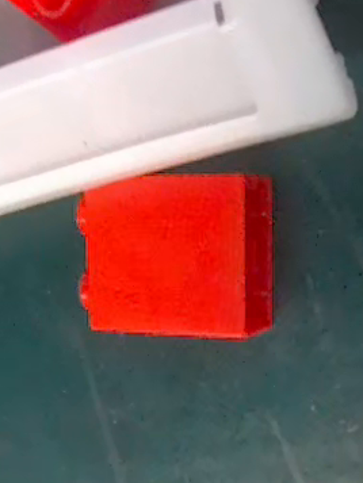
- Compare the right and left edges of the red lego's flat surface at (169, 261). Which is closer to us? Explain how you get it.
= Normal (right, down, forward): (-0.44, 0.03, -0.90)
Result: right
